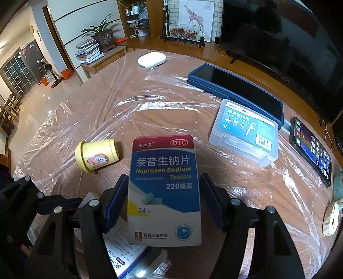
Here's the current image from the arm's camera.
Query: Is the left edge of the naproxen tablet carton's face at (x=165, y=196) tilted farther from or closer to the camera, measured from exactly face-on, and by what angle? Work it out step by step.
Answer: Normal (right, down, forward): x=-0.02, y=-0.52, z=-0.86
Result: 3 deg farther from the camera
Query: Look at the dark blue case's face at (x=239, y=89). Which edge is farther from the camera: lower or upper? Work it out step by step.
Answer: Normal (right, down, forward): x=-0.01, y=-0.54, z=-0.84
Result: The upper edge
